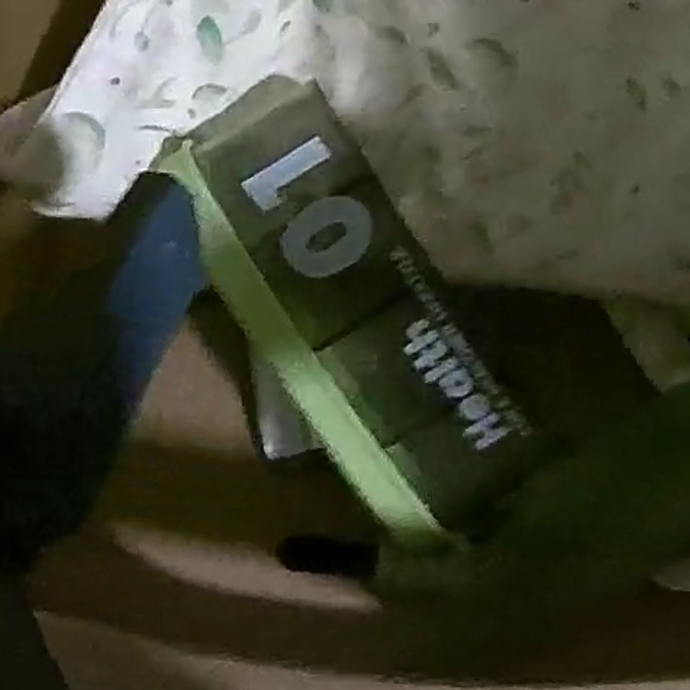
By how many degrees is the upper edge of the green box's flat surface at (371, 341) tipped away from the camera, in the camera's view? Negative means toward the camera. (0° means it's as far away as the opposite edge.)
-6
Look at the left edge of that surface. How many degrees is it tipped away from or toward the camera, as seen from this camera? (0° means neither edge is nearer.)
Away from the camera by 1 degree.
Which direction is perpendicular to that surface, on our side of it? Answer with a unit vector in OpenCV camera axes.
[-0.04, 0.12, -0.99]
